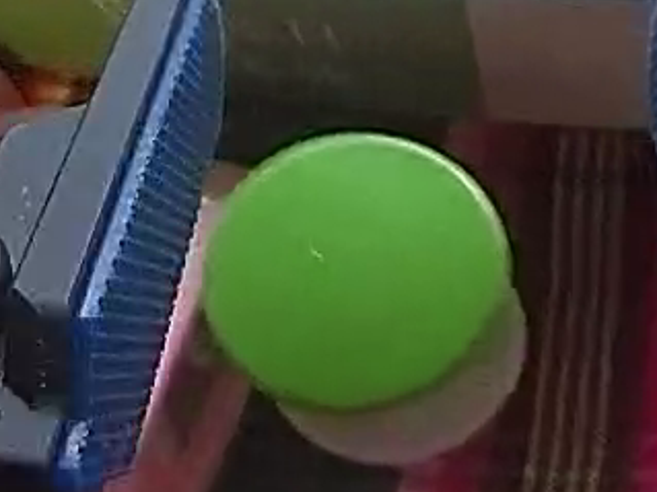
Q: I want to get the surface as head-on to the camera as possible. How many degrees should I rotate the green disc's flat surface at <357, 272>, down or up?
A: Turn it down by 18 degrees.
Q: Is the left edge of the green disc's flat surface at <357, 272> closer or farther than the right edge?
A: Farther.
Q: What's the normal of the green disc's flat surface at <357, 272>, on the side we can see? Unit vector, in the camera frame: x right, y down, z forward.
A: [-0.20, -0.33, -0.92]
